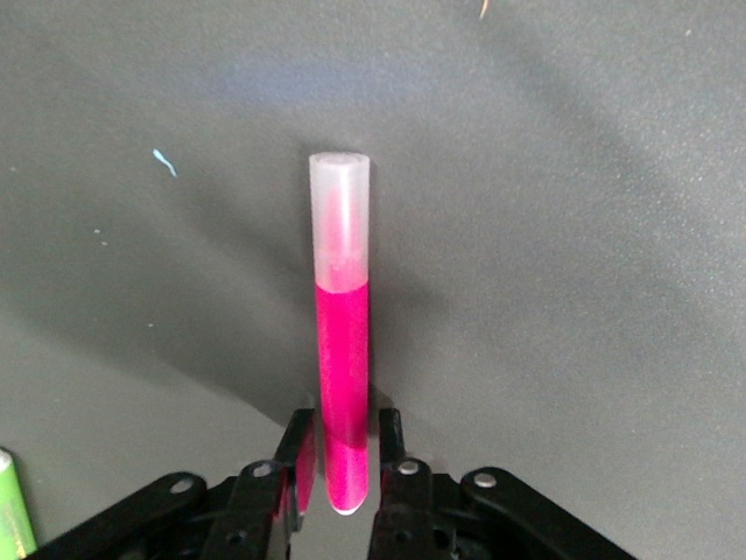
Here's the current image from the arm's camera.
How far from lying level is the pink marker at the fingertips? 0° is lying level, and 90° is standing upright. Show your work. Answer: Ends: upper <338, 153>; lower <347, 514>
Axis, lower to upper (right, down, forward): x=0.01, y=-0.91, z=-0.42
Up: x=-0.11, y=0.45, z=-0.89
Result: 2°.
